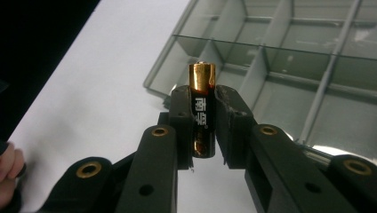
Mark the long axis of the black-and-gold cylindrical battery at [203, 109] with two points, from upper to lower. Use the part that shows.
[202, 62] and [205, 157]
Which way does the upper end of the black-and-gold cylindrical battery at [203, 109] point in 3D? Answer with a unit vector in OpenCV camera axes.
[-0.05, -0.97, -0.25]
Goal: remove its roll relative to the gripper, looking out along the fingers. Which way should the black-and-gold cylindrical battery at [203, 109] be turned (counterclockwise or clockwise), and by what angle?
Turn it 3 deg clockwise
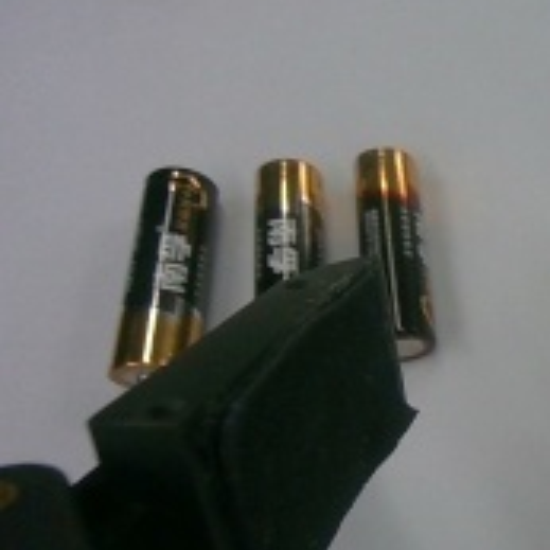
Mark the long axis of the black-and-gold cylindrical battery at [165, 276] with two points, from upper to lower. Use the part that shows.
[185, 170] and [145, 384]
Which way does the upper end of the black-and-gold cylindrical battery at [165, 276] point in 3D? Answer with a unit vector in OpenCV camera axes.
[0.09, -0.87, 0.49]
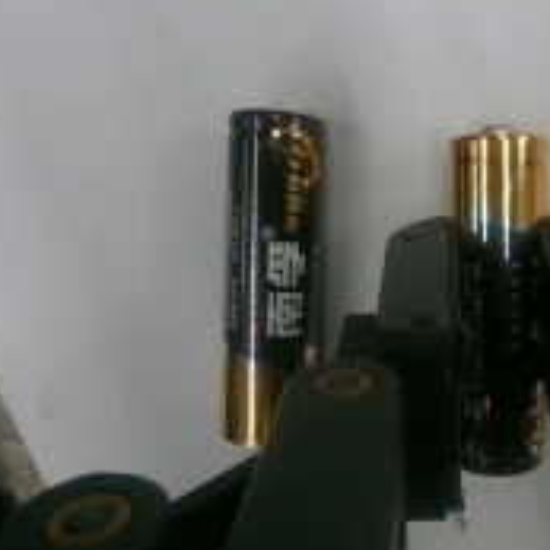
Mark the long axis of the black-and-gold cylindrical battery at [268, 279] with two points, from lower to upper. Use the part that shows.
[257, 446] and [280, 111]
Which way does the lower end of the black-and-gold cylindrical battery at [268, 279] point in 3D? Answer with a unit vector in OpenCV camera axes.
[-0.07, 0.99, 0.13]
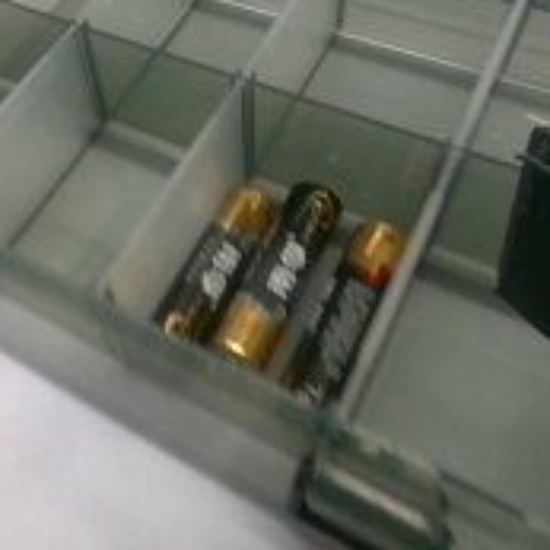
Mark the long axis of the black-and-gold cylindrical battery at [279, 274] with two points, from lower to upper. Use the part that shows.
[236, 361] and [321, 186]
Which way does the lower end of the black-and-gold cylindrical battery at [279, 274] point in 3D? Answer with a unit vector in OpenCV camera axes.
[-0.39, 0.79, -0.47]
